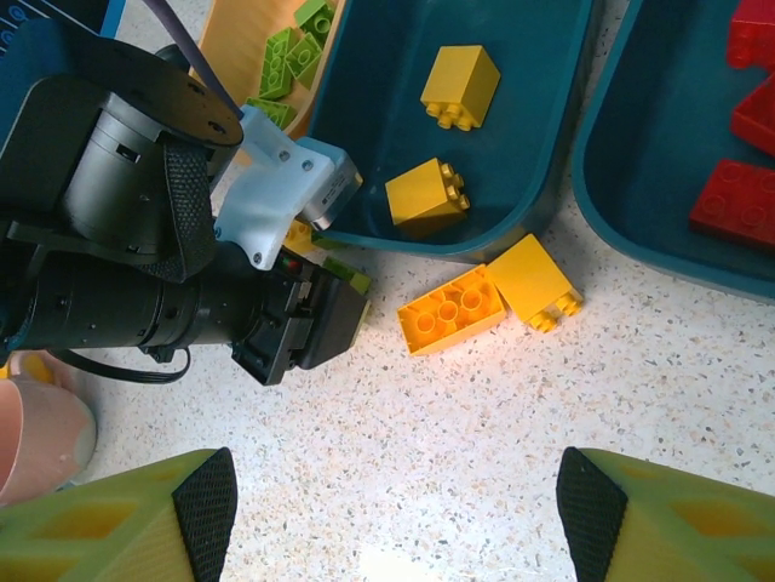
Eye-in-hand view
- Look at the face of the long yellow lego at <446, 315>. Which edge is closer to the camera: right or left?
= Right
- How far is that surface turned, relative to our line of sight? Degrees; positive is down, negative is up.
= -13
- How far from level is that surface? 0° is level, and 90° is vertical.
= 3 degrees
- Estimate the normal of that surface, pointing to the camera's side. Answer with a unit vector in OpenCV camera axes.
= x=-0.50, y=-0.25, z=-0.83
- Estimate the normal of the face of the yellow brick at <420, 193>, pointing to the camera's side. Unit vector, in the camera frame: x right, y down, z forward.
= x=-0.53, y=-0.21, z=-0.82
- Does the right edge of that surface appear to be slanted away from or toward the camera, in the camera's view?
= Toward
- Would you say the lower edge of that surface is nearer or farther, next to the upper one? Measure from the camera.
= Nearer
